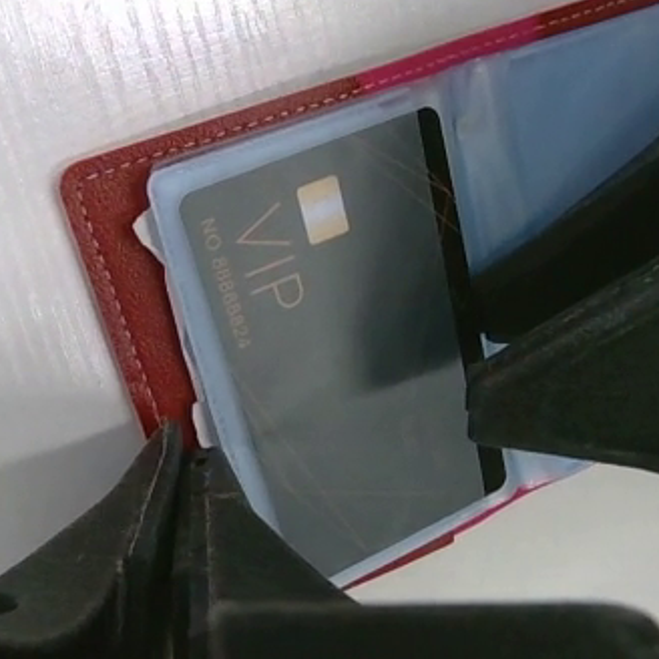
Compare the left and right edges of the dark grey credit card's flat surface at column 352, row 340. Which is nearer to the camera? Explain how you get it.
Normal (right, down, forward): (0.42, 0.18, -0.89)
Result: the left edge

